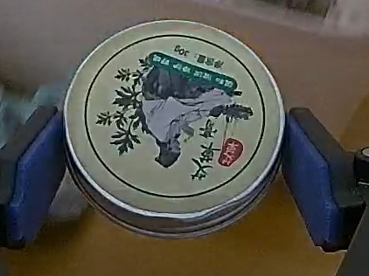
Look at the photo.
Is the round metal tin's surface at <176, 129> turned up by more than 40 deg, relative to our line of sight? no
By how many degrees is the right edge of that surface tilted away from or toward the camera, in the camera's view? 1 deg toward
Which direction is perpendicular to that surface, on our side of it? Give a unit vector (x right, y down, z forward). [-0.01, -0.28, -0.96]
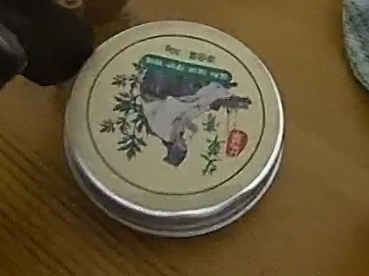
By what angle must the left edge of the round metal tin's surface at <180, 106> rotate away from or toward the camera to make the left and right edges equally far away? turn it 15 deg toward the camera
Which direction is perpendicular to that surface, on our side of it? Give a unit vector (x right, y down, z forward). [-0.20, -0.54, -0.82]
